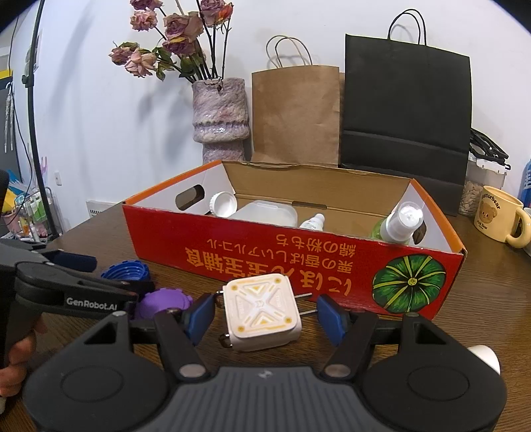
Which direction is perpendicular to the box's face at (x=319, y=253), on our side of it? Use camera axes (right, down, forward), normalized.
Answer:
x=-0.34, y=0.43, z=-0.83
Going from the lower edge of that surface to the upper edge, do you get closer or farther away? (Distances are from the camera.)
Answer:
Closer.
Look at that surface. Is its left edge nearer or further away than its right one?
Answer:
Further away.
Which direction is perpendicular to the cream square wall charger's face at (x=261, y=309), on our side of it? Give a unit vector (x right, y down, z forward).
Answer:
x=0.03, y=-0.75, z=-0.66
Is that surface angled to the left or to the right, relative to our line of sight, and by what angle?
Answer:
Right by 1 deg.
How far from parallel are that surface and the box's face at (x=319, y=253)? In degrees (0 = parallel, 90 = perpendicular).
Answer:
77 deg.
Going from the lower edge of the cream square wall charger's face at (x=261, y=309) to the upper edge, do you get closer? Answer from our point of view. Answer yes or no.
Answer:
No.
